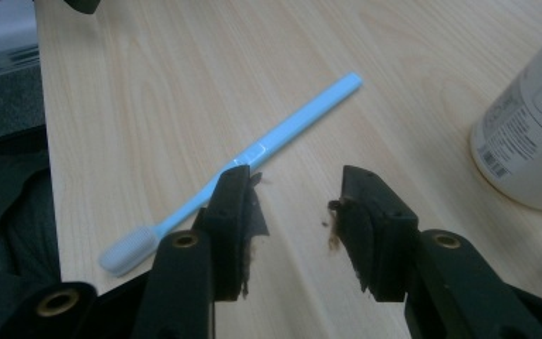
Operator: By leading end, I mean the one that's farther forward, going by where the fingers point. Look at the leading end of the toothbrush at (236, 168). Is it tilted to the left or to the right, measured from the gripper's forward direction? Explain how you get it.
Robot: Ends: right (358, 75); left (105, 270)
Axis, left to right (right, down, forward): (0.74, -0.60, 0.30)
Fingers: (-0.01, -0.31, 0.95)
Result: to the right
